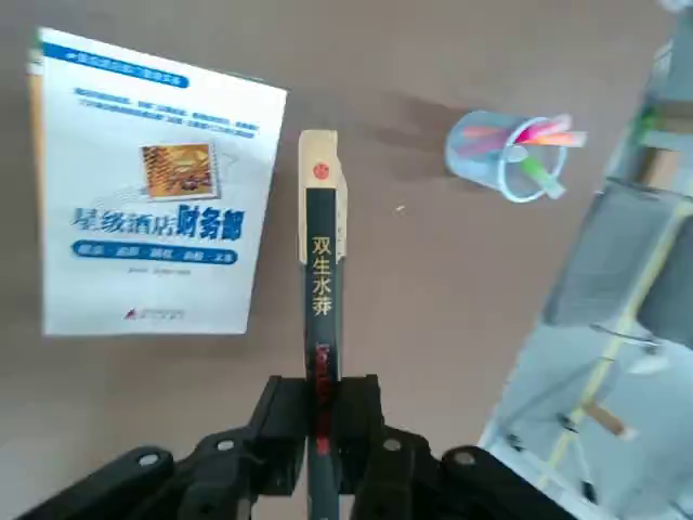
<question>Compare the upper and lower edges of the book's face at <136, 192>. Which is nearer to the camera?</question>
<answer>the upper edge</answer>
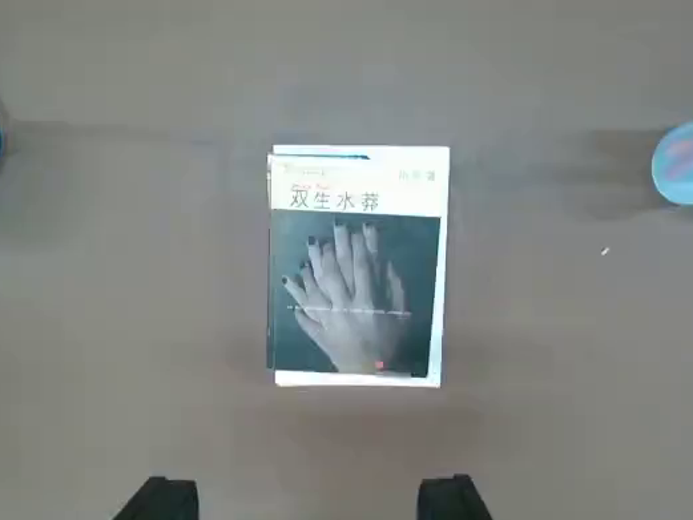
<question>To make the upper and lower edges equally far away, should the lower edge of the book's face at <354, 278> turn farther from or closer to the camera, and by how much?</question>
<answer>turn it closer to the camera by 5 deg</answer>
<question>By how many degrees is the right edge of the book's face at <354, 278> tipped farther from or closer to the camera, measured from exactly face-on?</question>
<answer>closer to the camera by 3 deg</answer>
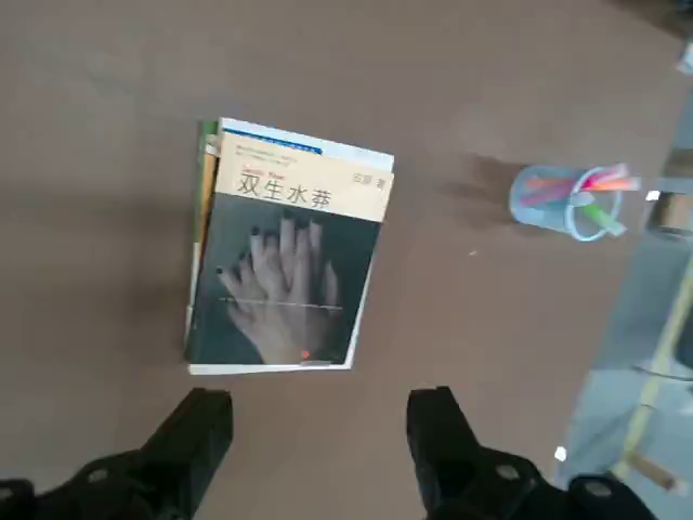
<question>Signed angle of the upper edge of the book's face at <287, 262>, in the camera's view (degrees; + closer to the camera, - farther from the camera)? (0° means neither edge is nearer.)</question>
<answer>17</answer>
